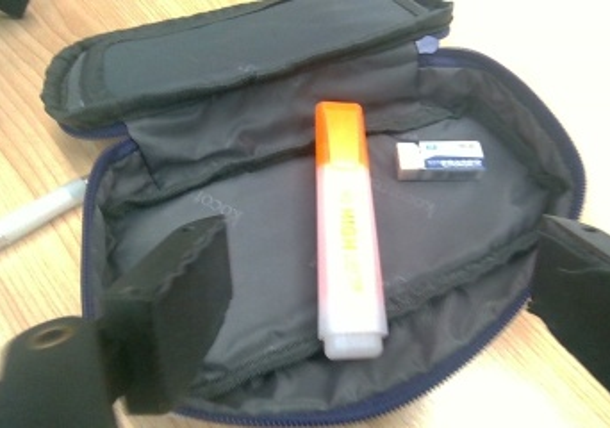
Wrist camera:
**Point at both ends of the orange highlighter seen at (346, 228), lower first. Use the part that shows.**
(355, 358) and (338, 101)

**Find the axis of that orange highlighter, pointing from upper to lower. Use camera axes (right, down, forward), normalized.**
[0.01, 0.87, -0.49]

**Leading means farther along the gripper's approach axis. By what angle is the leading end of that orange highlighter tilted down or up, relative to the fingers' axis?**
Up by 43°

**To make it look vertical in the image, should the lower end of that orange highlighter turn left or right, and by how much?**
Turn it left by 4°

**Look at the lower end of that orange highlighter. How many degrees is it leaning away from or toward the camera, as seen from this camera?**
Toward by 30°

